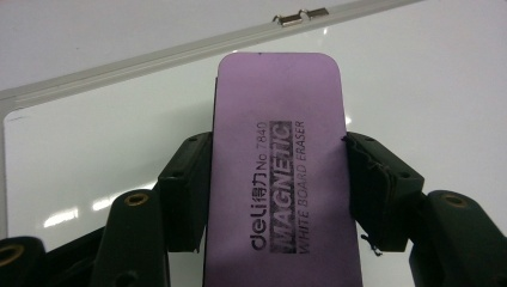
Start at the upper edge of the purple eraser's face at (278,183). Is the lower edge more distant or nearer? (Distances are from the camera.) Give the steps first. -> Normal (right, down, forward): [0.01, -0.33, -0.95]
Result: Nearer
